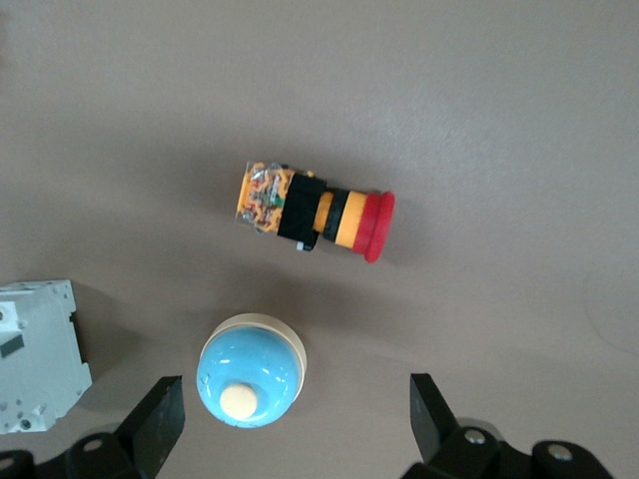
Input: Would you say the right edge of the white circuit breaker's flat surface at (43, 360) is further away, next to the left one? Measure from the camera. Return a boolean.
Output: True
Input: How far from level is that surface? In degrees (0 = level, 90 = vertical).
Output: 88 degrees
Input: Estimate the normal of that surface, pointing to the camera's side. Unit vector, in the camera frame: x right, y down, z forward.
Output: [1.00, -0.06, -0.04]
